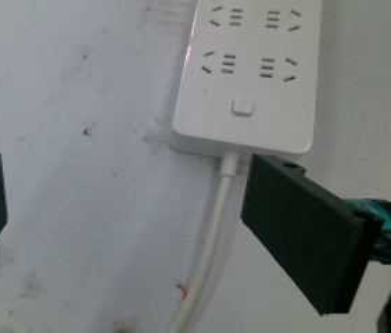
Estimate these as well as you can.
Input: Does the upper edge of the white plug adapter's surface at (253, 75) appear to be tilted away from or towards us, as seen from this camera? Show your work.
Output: Normal (right, down, forward): (0.12, -0.33, -0.94)
Result: away
